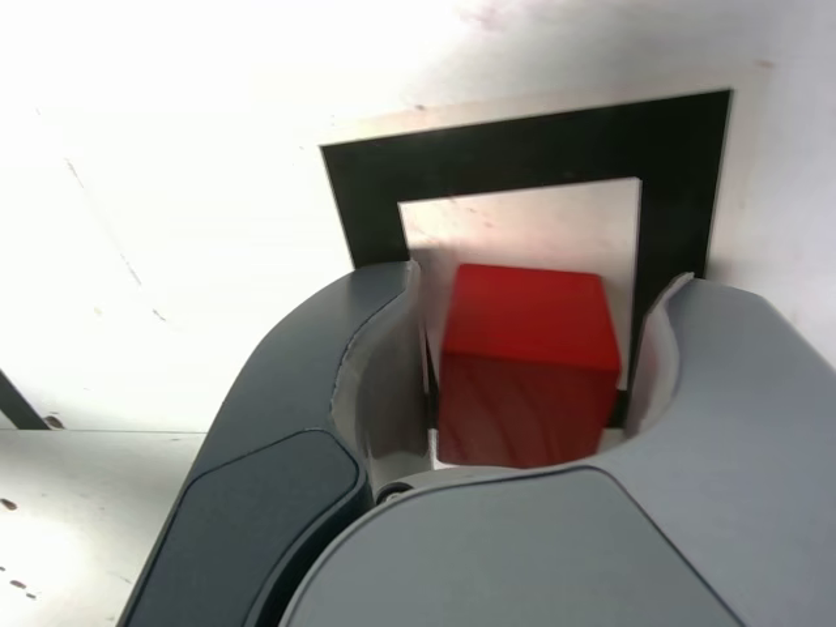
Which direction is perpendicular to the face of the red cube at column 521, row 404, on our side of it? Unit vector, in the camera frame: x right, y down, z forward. x=-0.20, y=0.50, z=-0.84
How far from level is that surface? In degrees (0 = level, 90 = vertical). 5 degrees.
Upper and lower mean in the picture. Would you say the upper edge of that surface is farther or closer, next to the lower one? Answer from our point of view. Closer.
